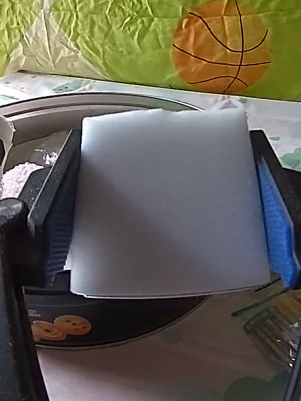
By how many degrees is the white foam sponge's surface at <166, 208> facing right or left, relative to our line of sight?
3° left.
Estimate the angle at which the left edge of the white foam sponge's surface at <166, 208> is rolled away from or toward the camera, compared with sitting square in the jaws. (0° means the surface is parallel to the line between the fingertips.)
3° away.
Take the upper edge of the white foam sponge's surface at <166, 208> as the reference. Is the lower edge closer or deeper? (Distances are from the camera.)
Closer.
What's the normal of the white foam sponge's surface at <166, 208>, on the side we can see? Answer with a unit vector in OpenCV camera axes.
[-0.09, -0.22, -0.97]
